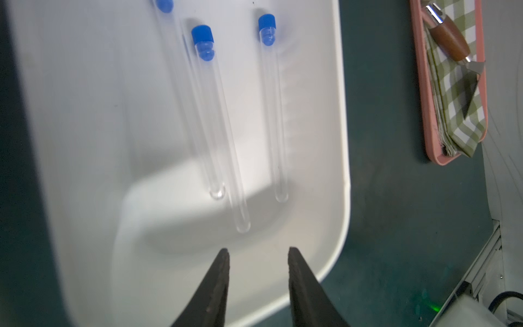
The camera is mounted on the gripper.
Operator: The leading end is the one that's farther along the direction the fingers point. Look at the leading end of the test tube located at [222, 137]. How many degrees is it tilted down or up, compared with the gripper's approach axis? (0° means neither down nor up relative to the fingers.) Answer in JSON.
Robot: {"direction": "up", "degrees": 72}
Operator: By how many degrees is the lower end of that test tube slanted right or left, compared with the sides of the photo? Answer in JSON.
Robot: {"direction": "right", "degrees": 13}
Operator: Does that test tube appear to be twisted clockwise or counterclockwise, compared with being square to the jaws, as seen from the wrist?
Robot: Counterclockwise.
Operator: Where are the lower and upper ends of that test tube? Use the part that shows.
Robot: [244, 232] and [196, 25]
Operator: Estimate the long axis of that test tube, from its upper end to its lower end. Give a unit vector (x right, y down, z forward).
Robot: [0.21, 0.96, 0.18]
